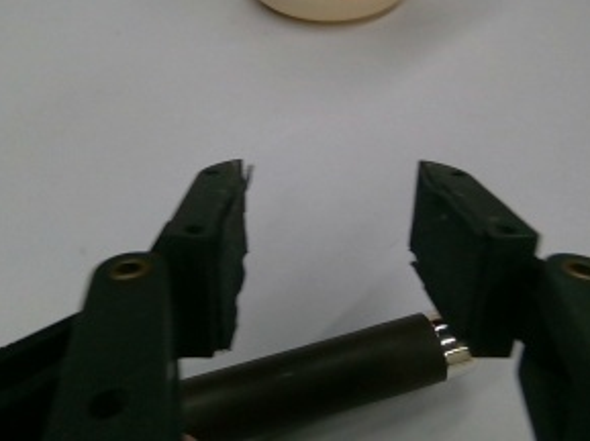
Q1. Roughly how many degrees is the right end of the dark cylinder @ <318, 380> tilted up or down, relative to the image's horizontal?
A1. 16 degrees up.

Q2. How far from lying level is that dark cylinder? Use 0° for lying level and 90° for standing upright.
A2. 1 degree.

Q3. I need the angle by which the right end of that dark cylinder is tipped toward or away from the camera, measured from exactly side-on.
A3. 6 degrees away.

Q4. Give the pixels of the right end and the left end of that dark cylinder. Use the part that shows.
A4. <448, 342> and <183, 418>

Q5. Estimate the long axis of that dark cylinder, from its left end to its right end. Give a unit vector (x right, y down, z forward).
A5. x=0.97, y=-0.22, z=0.12

